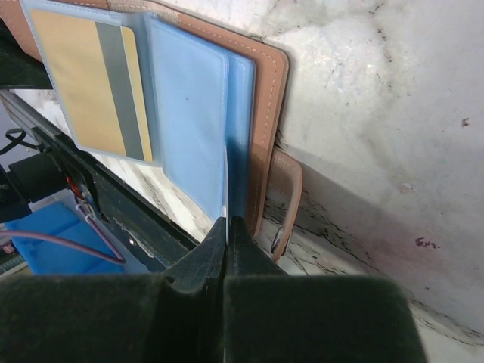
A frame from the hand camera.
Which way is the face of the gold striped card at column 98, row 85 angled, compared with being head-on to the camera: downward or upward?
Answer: Downward
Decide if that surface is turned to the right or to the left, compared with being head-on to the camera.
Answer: To the left
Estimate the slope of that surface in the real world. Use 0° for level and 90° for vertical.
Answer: 29°
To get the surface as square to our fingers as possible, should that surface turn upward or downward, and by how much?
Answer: Turn it 6° downward
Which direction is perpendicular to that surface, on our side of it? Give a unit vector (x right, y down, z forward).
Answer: [-0.24, 0.68, -0.70]
